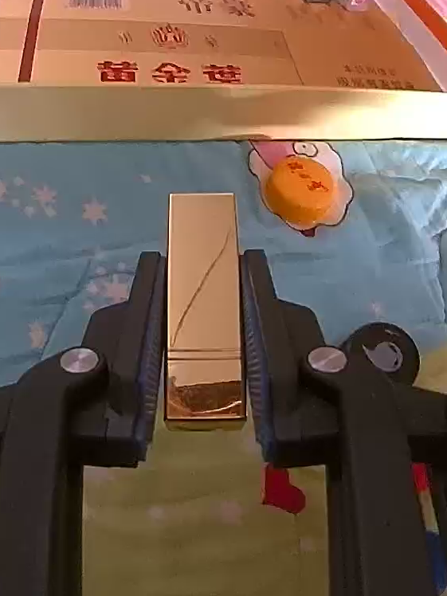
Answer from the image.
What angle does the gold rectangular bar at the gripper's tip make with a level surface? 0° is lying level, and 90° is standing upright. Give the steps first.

Ends: upper (202, 193); lower (202, 429)
Axis, lower to upper (right, down, forward): x=-0.02, y=-0.92, z=0.39
Up: x=0.19, y=-0.43, z=-0.88
Result: 3 degrees.

